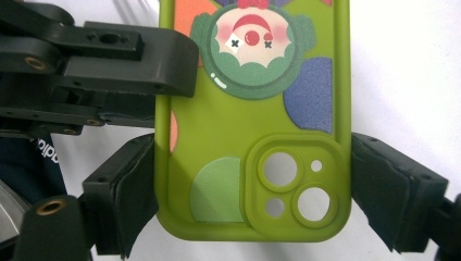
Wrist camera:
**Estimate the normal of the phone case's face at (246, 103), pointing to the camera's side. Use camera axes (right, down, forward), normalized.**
[-0.01, 0.02, -1.00]

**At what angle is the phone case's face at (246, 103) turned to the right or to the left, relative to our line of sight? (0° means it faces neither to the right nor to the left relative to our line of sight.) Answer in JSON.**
{"direction": "right", "degrees": 3}

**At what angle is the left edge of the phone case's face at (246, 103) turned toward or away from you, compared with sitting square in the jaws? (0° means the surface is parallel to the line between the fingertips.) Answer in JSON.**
{"direction": "away", "degrees": 1}

